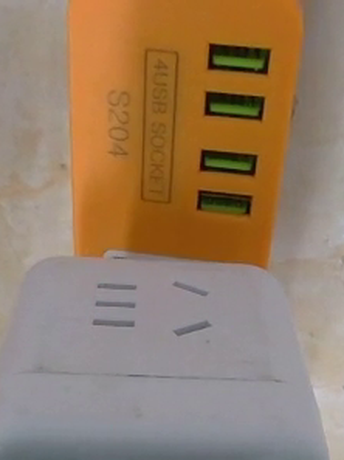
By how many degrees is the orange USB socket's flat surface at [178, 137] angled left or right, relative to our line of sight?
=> 6 degrees left
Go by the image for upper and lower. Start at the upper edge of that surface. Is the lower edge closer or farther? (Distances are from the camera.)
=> farther
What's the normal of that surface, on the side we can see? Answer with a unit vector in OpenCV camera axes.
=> x=-0.10, y=0.41, z=-0.91
